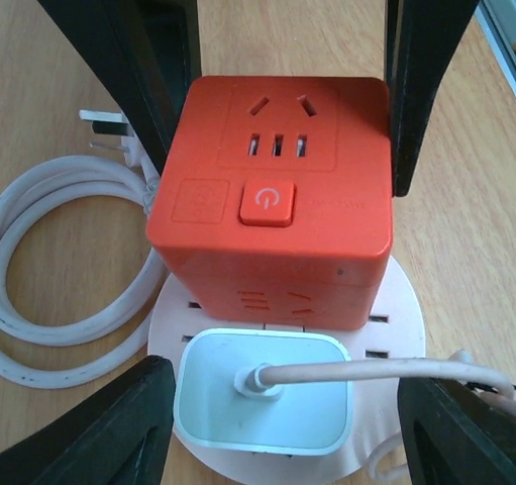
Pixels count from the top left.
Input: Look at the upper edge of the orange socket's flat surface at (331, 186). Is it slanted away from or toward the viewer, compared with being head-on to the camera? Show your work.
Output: Normal (right, down, forward): [-0.14, -0.44, -0.89]
Result: Away
